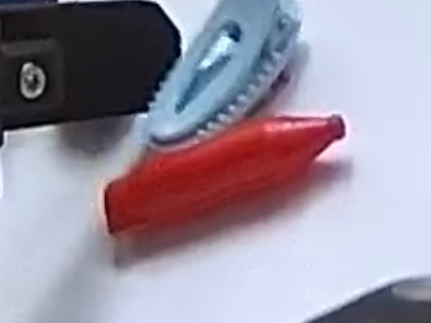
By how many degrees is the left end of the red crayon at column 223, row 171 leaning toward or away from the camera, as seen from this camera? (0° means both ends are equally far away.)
Away by 15 degrees
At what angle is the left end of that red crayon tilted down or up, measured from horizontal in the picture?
Down by 19 degrees
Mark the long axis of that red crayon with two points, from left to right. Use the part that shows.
column 101, row 212 and column 346, row 129
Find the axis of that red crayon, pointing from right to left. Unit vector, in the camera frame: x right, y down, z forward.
[-0.91, 0.31, 0.26]
